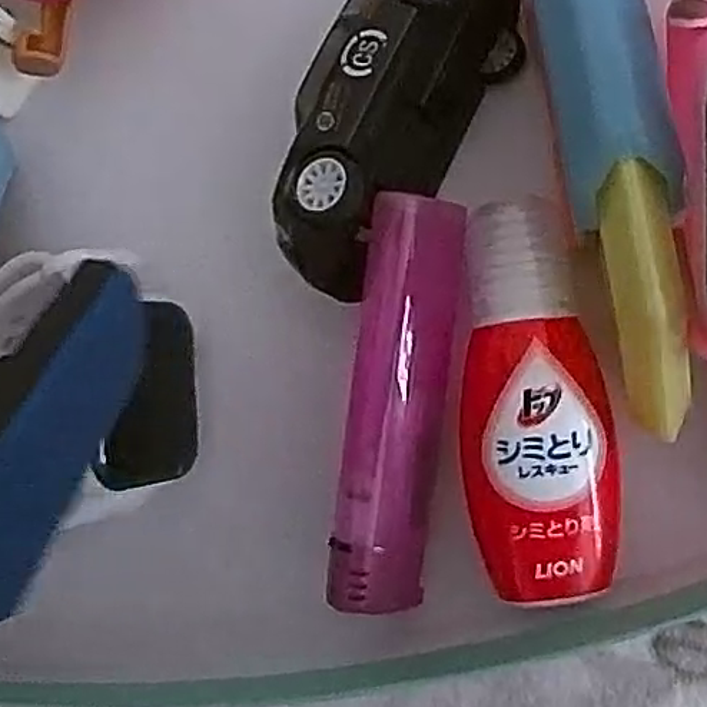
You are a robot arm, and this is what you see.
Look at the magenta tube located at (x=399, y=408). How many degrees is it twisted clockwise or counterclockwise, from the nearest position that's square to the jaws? 11° CW
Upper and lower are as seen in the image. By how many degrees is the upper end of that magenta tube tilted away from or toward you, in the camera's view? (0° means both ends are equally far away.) 7° toward
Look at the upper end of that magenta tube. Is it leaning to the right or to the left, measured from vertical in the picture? right
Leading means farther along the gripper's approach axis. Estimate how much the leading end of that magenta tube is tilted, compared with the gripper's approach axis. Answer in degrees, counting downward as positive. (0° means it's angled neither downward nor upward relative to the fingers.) -56
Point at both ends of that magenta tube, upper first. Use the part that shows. (x=437, y=198) and (x=362, y=617)
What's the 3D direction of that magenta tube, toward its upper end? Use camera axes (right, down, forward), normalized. x=0.18, y=-0.98, z=-0.06
